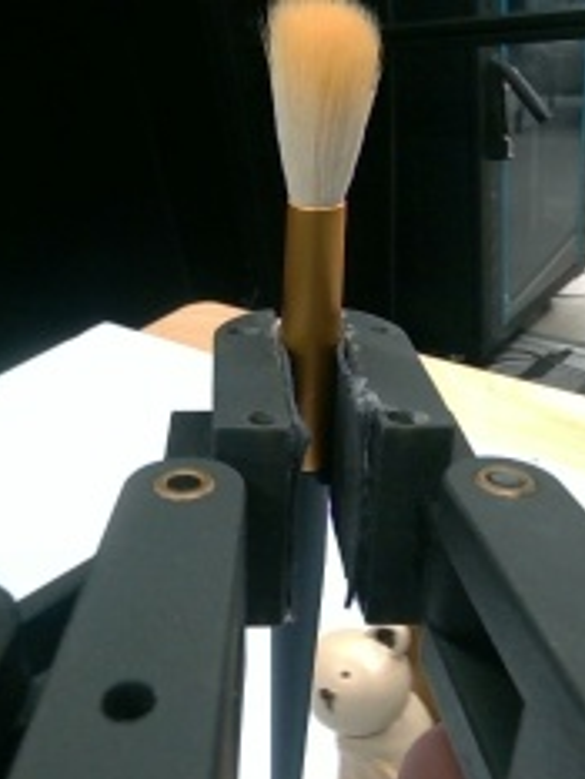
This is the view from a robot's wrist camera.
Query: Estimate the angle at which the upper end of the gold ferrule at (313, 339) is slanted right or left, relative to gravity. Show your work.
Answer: Ends: upper (311, 205); lower (315, 469)
Axis, lower to upper (right, down, forward): [-0.02, -0.97, -0.25]
Up: [-0.11, -0.86, -0.49]
Result: 5° right
